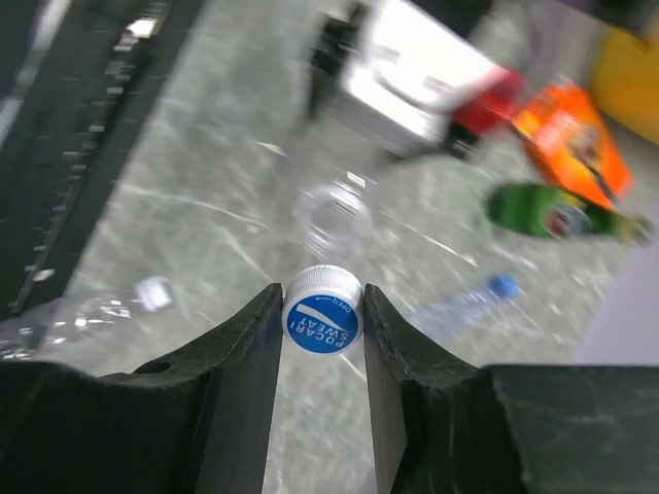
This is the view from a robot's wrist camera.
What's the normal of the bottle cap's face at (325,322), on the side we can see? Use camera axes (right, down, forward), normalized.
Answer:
x=-0.01, y=0.37, z=-0.93
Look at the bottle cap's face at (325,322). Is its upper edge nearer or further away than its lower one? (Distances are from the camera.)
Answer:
nearer
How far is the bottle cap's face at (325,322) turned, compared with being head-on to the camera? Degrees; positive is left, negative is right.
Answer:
1
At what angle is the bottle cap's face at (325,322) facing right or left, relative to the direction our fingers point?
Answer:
1 deg right
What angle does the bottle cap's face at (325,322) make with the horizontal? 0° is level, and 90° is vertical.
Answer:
21 deg
